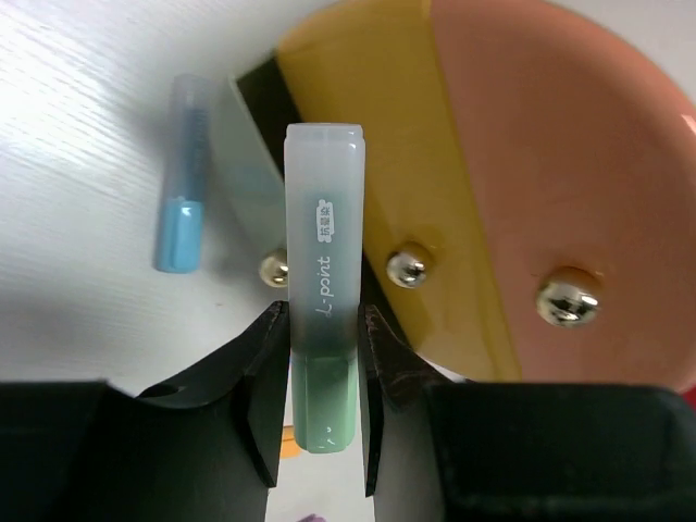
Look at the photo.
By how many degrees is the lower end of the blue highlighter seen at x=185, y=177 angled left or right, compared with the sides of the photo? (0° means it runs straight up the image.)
5° left.

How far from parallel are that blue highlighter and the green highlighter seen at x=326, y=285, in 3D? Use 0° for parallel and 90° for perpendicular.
21°.

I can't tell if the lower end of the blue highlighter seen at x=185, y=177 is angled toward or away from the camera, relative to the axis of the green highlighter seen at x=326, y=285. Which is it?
Toward.

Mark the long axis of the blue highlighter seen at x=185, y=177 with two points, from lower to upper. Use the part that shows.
x=177, y=273 and x=194, y=75

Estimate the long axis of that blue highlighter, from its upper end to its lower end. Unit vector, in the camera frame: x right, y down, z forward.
(-0.10, 0.99, 0.04)

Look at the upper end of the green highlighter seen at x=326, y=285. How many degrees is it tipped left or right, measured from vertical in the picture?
0°.

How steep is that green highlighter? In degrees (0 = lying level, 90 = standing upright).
8°.

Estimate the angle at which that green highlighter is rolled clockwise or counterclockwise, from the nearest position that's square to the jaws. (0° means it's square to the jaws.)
1° clockwise.

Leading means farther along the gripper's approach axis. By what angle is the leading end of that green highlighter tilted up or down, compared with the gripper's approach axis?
63° up.

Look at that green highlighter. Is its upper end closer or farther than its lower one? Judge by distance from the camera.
Closer.

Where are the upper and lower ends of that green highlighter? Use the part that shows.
x=328, y=124 and x=325, y=452

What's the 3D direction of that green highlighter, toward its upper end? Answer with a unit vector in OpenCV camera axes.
(0.03, -0.92, -0.39)

